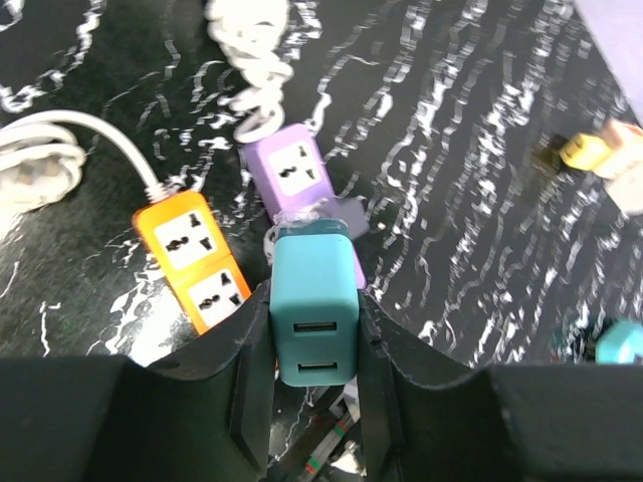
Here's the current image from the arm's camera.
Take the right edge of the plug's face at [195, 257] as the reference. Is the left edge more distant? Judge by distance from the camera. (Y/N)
N
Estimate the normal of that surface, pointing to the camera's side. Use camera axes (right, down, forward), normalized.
[0.52, 0.06, -0.85]
